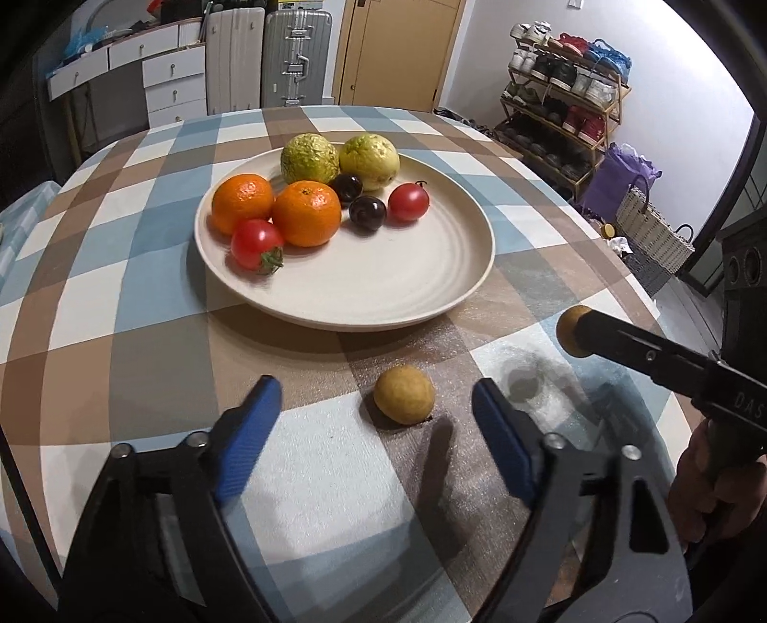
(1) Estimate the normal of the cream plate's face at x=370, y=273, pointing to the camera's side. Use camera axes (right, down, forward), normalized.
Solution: (0.19, -0.59, -0.78)
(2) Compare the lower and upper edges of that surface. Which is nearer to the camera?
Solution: lower
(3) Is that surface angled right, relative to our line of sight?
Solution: yes
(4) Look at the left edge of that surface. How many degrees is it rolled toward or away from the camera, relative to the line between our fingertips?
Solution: 9° toward
